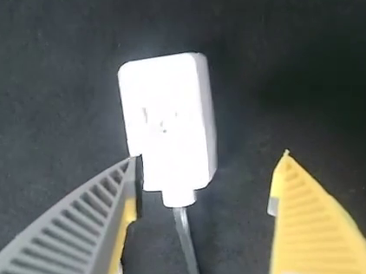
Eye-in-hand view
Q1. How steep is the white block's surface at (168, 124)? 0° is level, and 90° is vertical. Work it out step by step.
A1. Normal (right, down, forward): [-0.21, 0.22, -0.95]
Up: [-0.27, 0.20, -0.94]
Result: 4°.

